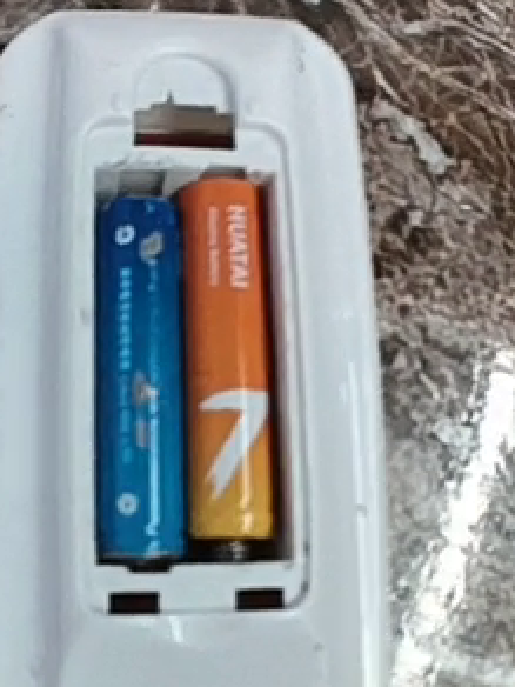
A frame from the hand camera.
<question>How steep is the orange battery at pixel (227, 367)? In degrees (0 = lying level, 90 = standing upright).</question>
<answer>0°</answer>
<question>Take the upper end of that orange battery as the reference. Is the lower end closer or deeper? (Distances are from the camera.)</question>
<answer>Closer</answer>
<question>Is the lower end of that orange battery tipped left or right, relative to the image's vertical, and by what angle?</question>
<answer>2° right</answer>
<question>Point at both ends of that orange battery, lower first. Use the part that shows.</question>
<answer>(233, 556) and (220, 177)</answer>
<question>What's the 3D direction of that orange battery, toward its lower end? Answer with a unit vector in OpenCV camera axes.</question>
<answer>(0.04, 0.97, -0.24)</answer>
